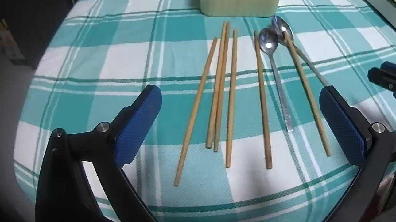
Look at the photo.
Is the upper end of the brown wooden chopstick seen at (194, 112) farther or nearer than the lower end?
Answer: Farther
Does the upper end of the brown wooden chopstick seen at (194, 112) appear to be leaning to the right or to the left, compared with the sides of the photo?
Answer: Right
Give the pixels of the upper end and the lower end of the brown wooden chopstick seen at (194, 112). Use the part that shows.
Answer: (216, 37) and (175, 185)
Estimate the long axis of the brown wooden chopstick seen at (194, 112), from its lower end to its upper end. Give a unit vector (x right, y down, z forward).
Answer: (0.24, -0.88, 0.42)
